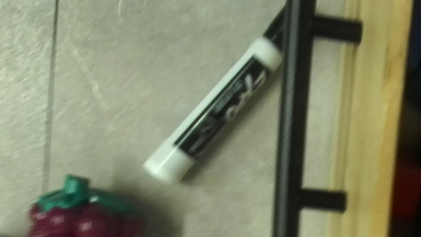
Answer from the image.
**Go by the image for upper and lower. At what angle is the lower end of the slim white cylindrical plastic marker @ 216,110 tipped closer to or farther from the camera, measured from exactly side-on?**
Farther by 2°

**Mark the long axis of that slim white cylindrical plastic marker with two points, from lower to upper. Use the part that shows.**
155,177 and 275,45

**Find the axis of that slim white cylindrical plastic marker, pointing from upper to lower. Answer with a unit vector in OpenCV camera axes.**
(-0.65, 0.75, 0.06)

